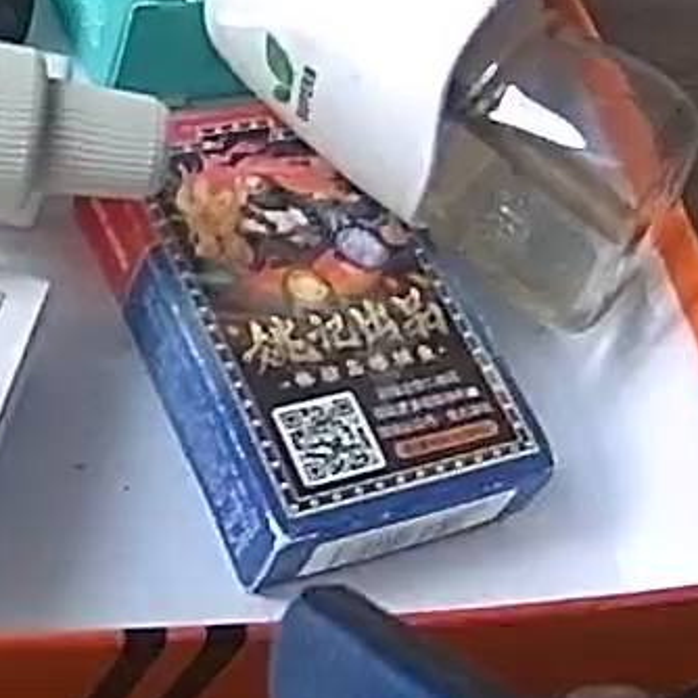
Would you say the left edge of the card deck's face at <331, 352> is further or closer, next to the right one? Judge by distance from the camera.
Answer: Closer.
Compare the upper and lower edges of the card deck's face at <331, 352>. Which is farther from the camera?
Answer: Upper.
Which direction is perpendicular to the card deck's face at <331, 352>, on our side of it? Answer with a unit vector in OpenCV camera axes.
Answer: x=0.32, y=-0.58, z=-0.75
